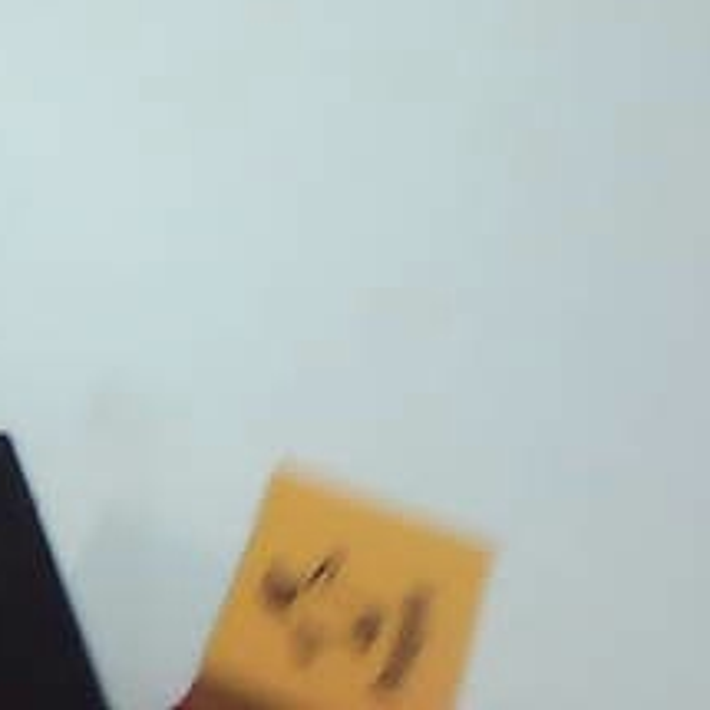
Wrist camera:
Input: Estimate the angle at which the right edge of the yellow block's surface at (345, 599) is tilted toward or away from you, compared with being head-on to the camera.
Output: 8 deg away
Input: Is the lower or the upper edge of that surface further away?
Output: upper
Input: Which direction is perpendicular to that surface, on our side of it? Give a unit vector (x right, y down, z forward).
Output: [0.12, -0.64, -0.76]
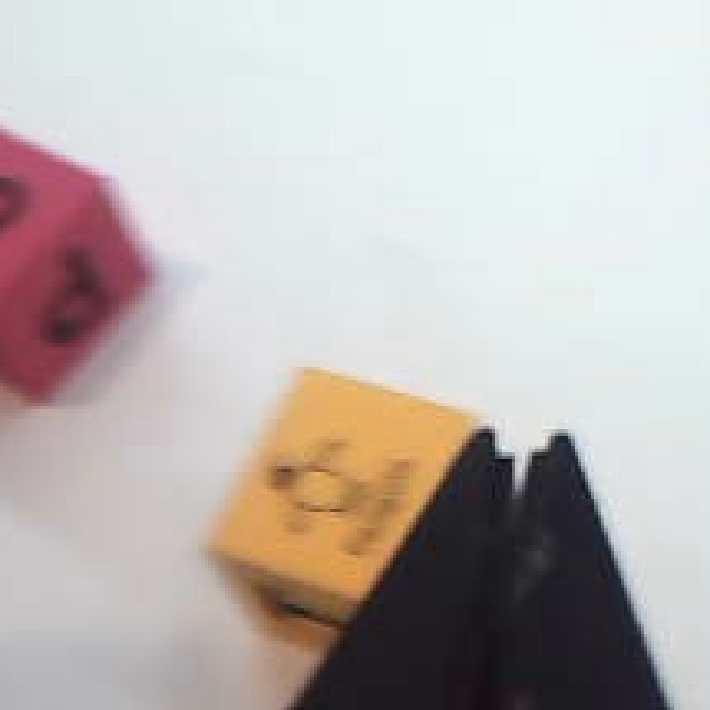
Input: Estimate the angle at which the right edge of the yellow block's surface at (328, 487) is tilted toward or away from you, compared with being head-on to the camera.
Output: 15 deg toward
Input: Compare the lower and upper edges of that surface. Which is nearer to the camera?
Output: lower
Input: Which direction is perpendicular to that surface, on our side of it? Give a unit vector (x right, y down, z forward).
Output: [-0.22, -0.54, -0.81]
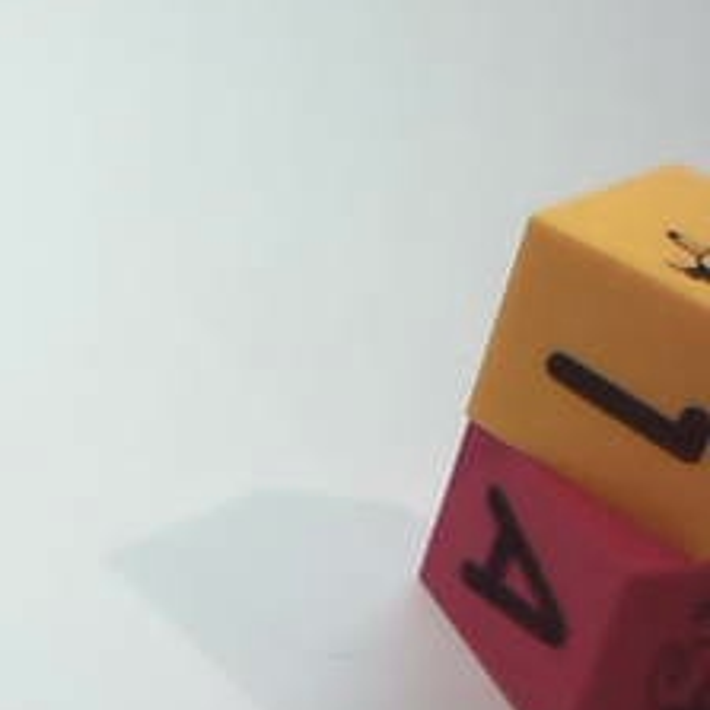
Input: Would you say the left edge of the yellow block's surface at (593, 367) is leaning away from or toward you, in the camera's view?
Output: away
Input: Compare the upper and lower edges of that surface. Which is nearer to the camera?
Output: upper
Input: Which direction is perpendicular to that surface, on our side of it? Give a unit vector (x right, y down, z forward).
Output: [-0.65, 0.29, -0.70]
